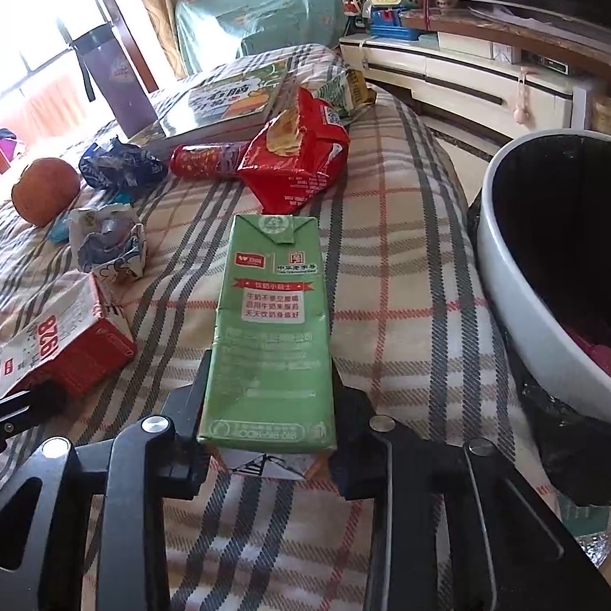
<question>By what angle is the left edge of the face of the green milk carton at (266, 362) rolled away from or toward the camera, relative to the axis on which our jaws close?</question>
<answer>1° toward the camera</answer>
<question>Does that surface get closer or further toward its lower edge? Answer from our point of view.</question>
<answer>closer</answer>
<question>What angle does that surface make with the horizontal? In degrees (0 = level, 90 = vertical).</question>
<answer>19°</answer>
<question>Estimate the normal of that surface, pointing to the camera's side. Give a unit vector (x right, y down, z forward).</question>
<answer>x=0.11, y=-0.62, z=-0.78</answer>
